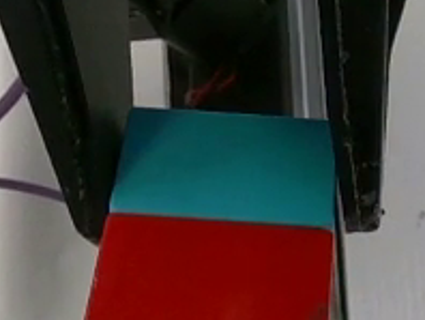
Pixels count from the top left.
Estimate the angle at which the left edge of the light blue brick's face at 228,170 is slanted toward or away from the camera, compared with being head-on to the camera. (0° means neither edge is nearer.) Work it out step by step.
Normal (right, down, forward): [-0.08, -0.55, -0.83]
Result: away by 4°
